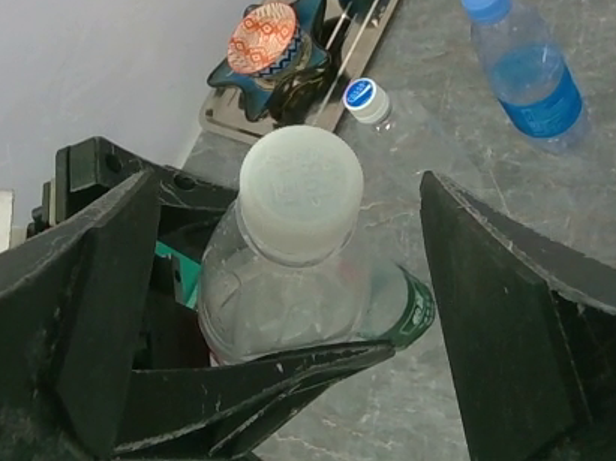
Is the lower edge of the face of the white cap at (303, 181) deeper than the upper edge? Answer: no
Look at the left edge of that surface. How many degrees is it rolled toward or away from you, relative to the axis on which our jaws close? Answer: 0°
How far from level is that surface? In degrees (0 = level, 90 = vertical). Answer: 33°
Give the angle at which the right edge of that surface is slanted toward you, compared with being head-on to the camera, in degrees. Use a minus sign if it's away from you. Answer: -1
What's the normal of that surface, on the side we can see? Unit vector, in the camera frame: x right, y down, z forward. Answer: x=0.02, y=-0.37, z=-0.93
